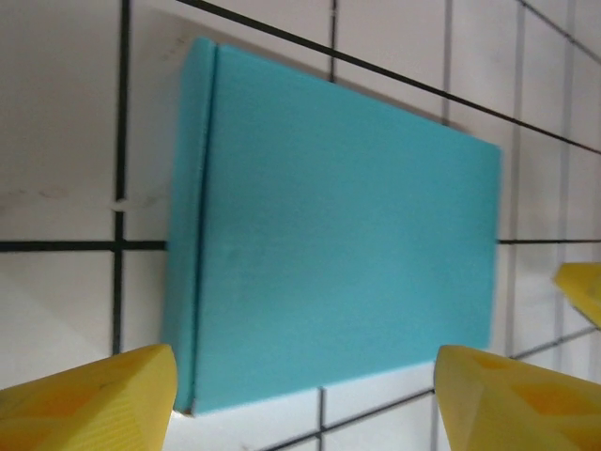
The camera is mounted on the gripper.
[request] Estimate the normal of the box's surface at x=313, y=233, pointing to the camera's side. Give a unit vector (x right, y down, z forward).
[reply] x=0.57, y=0.00, z=-0.82
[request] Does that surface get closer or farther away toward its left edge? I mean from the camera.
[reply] Closer.
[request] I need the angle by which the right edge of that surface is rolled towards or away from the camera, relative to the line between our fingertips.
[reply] 35° away.
